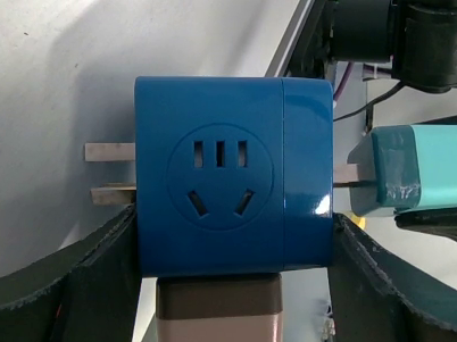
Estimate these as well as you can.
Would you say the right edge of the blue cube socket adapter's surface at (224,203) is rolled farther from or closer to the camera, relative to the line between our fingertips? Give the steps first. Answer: Normal (right, down, forward): [0.09, 0.01, -1.00]
Line between the fingertips: [1.00, 0.01, -0.08]
Result: Farther.
